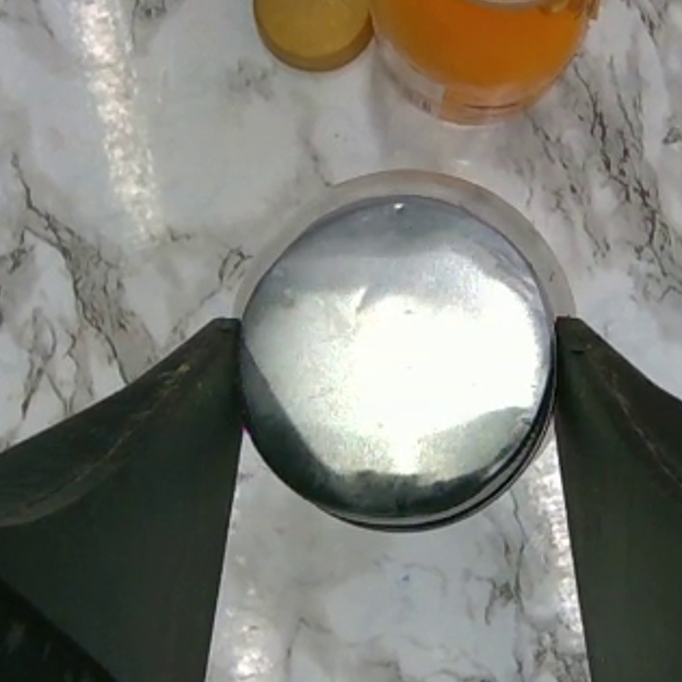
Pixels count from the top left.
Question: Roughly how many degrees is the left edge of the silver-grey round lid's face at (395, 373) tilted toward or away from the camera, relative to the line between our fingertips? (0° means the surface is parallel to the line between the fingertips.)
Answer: 3° away

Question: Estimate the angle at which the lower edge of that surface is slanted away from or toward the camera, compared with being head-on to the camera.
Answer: 7° toward

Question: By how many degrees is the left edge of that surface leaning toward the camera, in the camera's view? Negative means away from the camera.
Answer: -6

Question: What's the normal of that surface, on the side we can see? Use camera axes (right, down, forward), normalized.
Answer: (-0.16, -0.15, -0.98)

